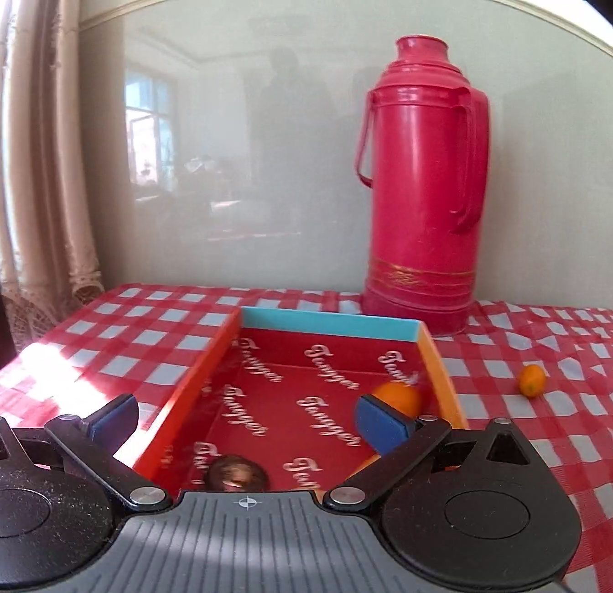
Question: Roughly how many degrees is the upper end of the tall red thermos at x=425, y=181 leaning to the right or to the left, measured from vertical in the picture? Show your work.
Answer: Ends: upper x=420, y=34; lower x=408, y=328
Result: to the right by 2°

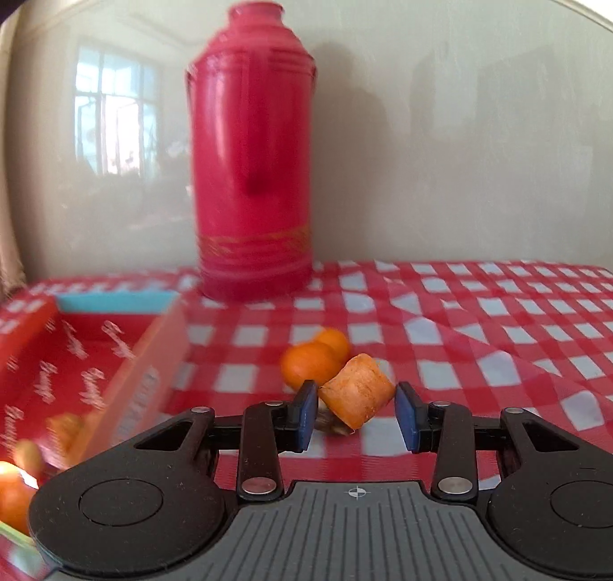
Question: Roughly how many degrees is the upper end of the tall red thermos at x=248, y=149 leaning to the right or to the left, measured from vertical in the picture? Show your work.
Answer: Ends: upper x=252, y=1; lower x=259, y=300
Result: to the left by 1°

